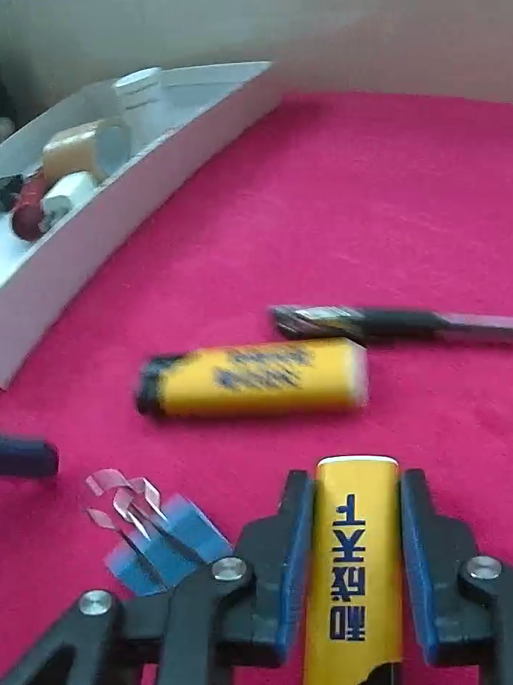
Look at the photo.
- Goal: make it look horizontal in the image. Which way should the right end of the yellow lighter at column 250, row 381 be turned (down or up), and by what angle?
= Turn it down by 3°
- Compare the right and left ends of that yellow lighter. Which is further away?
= Left
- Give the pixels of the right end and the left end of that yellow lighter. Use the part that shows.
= column 367, row 374 and column 135, row 387
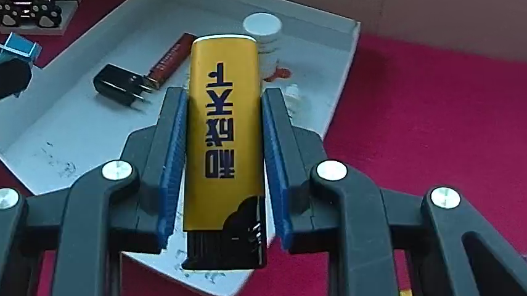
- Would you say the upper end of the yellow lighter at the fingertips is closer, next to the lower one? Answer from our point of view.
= No
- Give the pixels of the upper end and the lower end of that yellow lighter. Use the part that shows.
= column 225, row 35 and column 224, row 270
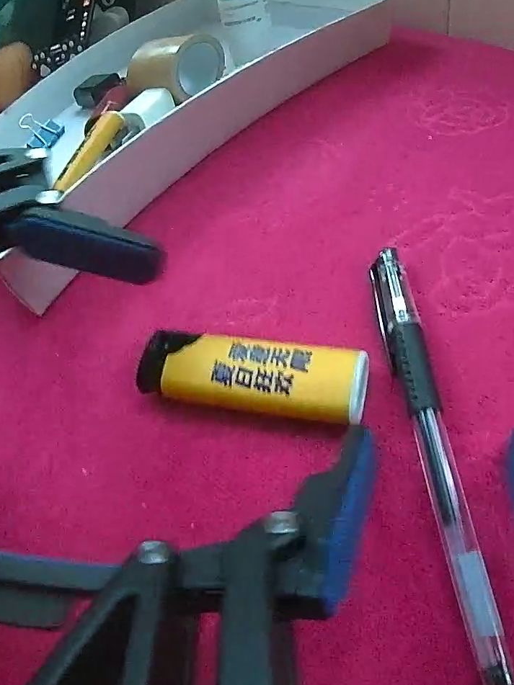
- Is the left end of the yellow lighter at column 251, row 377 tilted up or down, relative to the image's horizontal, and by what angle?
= Up by 8°
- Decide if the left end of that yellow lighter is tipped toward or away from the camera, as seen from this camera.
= Away
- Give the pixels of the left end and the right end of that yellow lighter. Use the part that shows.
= column 138, row 359 and column 366, row 391
